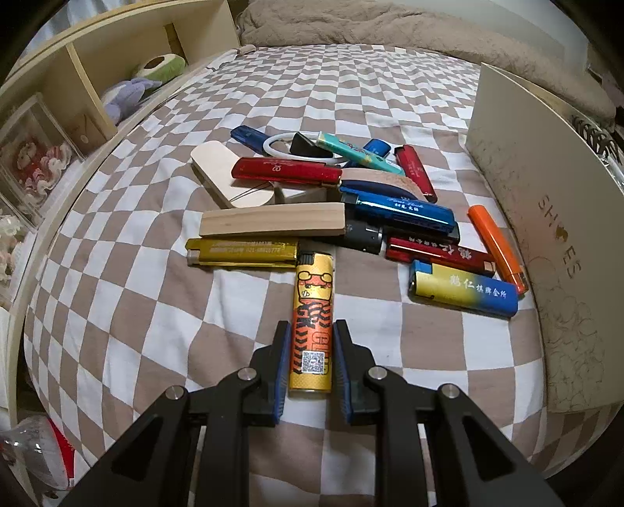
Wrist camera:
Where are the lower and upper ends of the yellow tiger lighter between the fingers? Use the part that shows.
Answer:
x=309, y=392 and x=315, y=251
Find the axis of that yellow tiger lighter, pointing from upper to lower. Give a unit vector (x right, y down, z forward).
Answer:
(-0.04, 0.86, -0.50)
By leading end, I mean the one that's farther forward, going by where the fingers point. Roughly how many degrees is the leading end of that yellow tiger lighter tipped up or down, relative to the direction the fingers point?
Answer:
up by 48 deg
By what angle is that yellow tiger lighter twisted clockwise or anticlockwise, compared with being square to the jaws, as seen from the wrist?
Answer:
clockwise by 4 deg
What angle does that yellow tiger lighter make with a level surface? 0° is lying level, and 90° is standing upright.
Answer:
2 deg
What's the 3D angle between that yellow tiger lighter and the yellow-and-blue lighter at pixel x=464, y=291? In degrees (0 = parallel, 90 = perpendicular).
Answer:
74 deg
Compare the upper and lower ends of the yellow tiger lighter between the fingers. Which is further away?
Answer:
the upper end
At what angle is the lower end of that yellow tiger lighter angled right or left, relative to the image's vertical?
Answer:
left by 3 deg
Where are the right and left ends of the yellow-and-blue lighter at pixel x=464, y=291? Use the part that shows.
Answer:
x=518, y=306 and x=408, y=276
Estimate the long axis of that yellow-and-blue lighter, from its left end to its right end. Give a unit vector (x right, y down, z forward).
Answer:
(0.95, 0.23, -0.23)
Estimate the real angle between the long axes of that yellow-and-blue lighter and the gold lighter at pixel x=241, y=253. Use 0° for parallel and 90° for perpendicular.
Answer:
16 deg
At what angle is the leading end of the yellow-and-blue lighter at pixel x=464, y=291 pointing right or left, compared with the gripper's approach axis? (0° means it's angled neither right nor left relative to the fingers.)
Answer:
left by 73 deg
